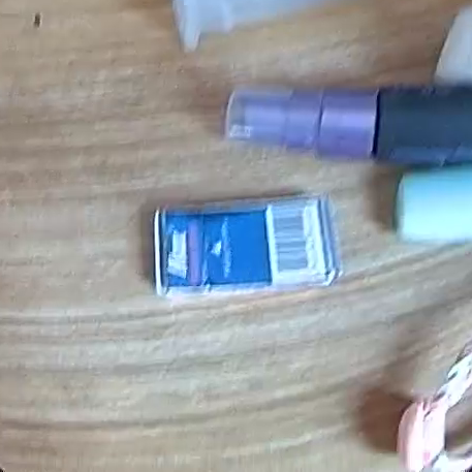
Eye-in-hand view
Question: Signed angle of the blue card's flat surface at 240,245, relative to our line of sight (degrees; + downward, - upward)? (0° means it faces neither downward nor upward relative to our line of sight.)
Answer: -12

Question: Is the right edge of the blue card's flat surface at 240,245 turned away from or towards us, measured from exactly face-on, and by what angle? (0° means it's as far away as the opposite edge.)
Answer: 2 deg towards.

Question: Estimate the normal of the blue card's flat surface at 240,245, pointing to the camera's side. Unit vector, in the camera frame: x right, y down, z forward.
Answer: x=-0.05, y=-0.22, z=-0.97

